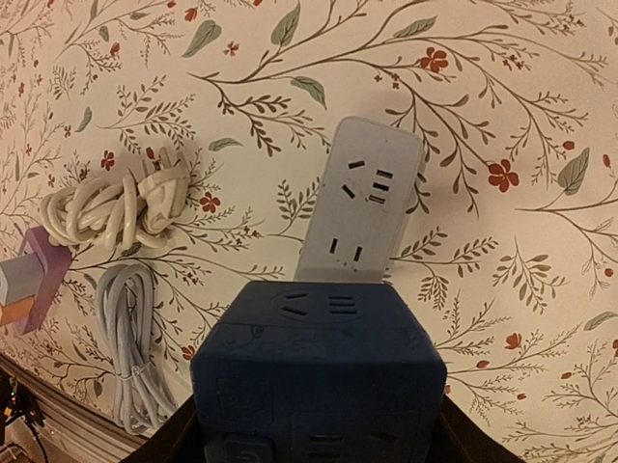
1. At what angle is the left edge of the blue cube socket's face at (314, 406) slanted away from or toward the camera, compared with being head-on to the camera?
1 degree away
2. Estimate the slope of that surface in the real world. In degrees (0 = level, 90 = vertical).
14 degrees
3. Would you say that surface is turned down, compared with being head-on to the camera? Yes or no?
Yes
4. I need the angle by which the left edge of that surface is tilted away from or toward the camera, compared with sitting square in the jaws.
1 degree away
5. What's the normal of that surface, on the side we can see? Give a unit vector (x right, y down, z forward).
x=-0.03, y=0.07, z=-1.00
